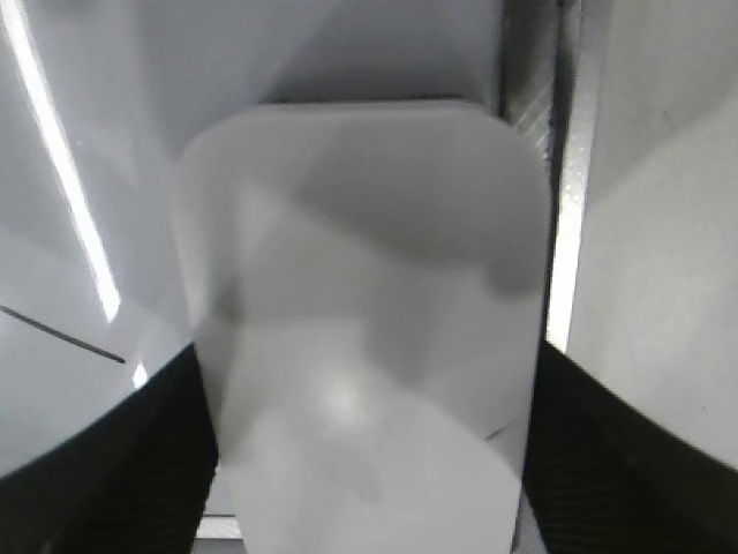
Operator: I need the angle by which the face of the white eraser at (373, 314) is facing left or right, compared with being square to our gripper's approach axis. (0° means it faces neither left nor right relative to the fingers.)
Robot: left by 4°
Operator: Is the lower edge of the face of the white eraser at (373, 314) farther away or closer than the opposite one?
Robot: farther away
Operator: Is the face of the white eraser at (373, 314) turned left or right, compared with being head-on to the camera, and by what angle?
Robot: left by 3°
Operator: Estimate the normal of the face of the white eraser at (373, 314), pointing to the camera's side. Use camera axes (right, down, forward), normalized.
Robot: x=-0.05, y=0.42, z=-0.90
